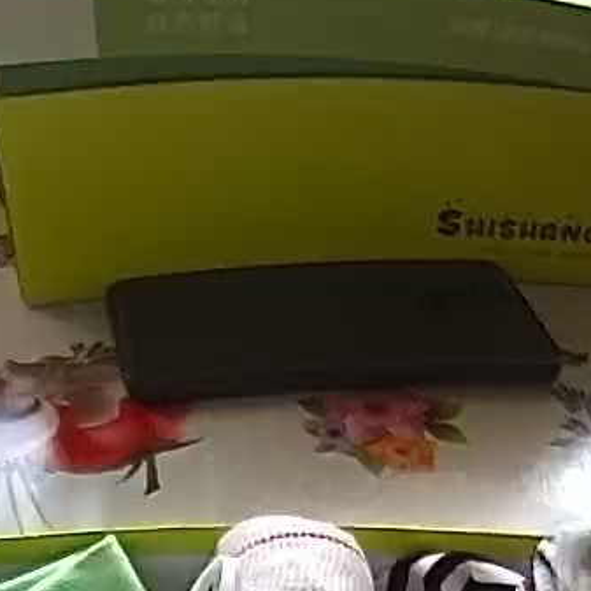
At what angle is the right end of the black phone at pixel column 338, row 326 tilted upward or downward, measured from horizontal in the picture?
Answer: 3° upward
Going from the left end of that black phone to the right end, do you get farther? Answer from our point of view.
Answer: yes
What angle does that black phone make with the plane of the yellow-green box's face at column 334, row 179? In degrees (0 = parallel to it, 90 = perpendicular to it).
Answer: 1°
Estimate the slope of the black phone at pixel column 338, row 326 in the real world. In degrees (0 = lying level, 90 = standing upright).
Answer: 1°
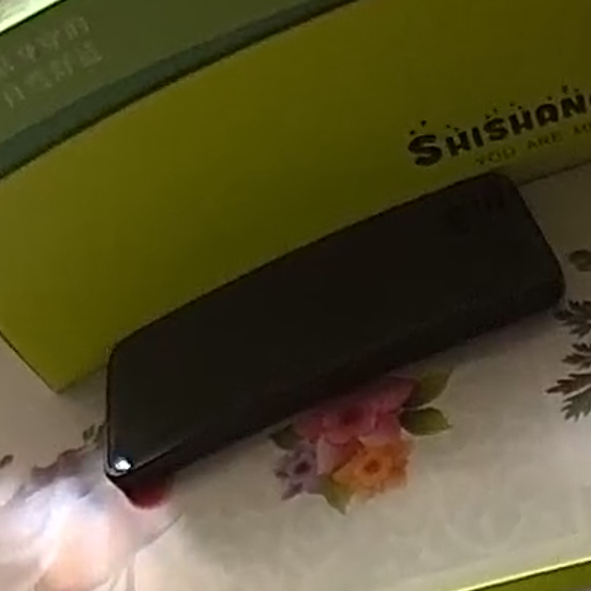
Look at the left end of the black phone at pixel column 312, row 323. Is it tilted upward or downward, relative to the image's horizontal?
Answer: downward
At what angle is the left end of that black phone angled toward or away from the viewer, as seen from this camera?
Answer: 9° away from the viewer
